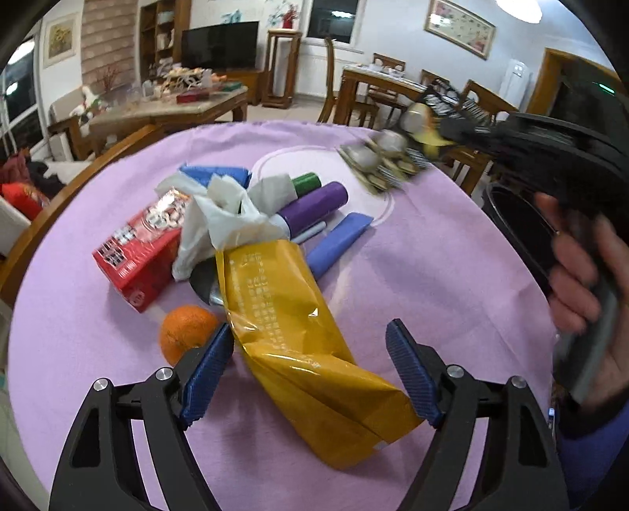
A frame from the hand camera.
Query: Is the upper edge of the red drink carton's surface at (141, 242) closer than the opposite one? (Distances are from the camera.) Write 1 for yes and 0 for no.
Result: 0
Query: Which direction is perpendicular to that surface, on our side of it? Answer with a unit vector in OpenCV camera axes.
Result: (0.19, -0.62, -0.76)
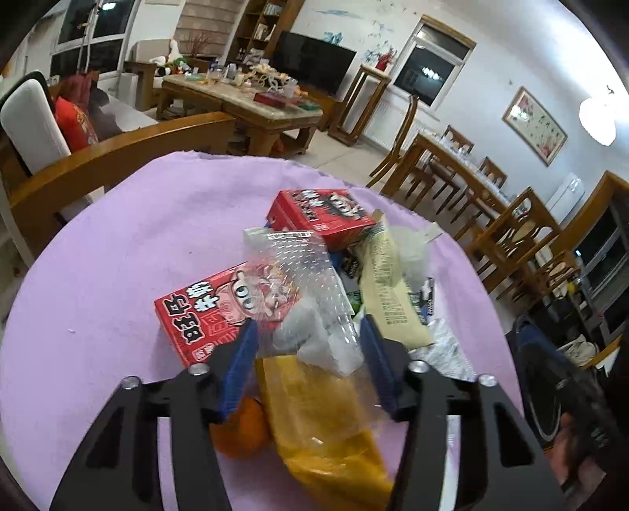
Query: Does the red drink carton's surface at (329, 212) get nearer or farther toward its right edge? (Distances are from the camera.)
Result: farther
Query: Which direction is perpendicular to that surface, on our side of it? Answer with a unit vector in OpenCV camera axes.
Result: (0.31, -0.66, -0.69)
